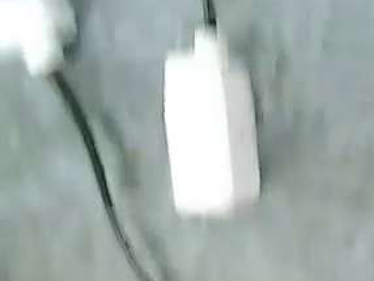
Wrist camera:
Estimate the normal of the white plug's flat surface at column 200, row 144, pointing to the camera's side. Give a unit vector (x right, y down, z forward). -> x=-0.48, y=0.01, z=-0.88
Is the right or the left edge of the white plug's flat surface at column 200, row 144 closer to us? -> The right edge.
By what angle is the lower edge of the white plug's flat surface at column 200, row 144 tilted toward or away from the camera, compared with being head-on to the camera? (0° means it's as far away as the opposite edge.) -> 1° away from the camera.
